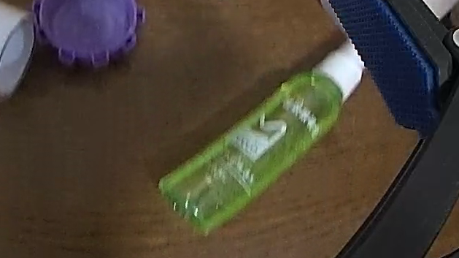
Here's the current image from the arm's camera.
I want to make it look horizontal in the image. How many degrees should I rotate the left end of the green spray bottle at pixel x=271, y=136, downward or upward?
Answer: turn it 39 degrees up
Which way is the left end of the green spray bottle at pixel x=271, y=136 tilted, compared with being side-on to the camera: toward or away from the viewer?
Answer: toward
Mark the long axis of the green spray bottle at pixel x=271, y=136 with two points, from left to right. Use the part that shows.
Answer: x=172, y=207 and x=360, y=52
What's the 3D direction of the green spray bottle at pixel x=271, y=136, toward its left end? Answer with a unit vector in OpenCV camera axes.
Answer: (-0.73, 0.58, -0.36)
